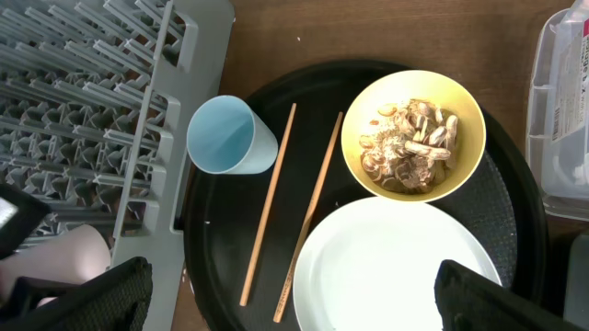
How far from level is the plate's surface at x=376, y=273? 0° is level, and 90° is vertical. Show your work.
Normal (right, down, forward): (-0.33, -0.13, -0.93)
Up: (-0.33, -0.17, -0.93)
Result: 2 degrees.

